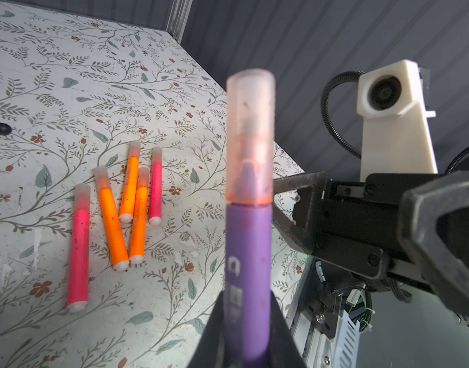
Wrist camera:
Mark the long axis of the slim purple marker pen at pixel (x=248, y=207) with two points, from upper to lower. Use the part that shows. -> (x=251, y=69) and (x=245, y=366)
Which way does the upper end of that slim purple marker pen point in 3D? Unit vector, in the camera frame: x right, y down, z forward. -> (0.02, -1.00, -0.06)
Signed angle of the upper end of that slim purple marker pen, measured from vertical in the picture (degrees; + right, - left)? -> 1
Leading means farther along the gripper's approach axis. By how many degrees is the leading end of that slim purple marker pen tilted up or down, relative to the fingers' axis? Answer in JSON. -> {"direction": "up", "degrees": 67}
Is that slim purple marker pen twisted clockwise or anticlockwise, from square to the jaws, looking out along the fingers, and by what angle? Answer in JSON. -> {"direction": "clockwise", "degrees": 1}
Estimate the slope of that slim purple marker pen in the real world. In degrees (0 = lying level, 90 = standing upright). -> 40°
